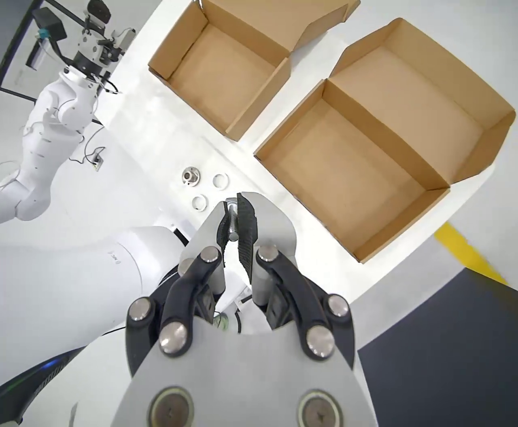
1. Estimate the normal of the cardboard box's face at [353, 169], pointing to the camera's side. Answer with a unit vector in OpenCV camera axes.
[-0.25, 0.04, -0.97]
